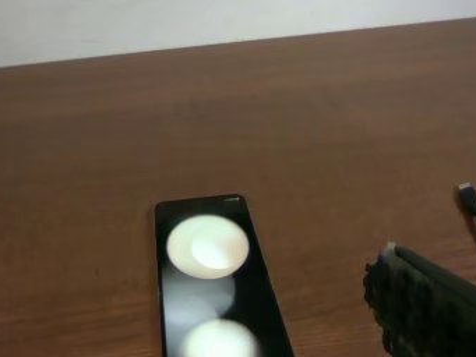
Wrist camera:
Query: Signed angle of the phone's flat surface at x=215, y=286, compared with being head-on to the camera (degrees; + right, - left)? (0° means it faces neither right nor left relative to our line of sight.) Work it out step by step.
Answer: Normal (right, down, forward): (0.00, -0.76, -0.65)
Result: -2
